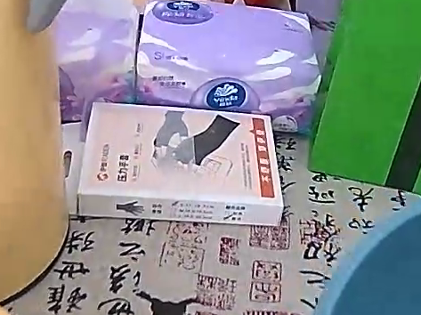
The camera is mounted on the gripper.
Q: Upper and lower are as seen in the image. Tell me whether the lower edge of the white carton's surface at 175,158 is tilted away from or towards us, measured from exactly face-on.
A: towards
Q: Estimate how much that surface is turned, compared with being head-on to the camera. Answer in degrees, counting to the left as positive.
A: -7
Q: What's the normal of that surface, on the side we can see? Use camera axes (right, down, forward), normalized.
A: [0.12, -0.75, -0.66]
